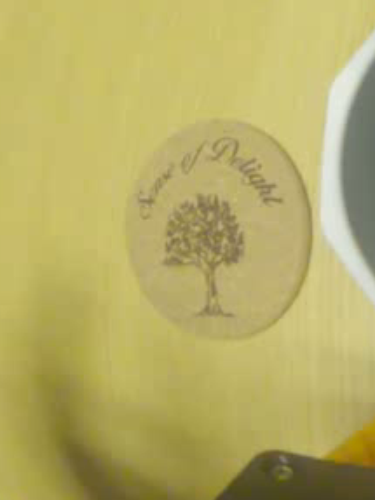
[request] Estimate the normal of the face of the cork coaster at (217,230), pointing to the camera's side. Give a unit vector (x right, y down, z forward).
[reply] [-0.67, -0.04, -0.74]
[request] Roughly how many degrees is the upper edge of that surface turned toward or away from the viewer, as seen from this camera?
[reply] away from the viewer by 5 deg
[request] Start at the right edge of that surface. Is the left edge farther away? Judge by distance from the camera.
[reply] yes
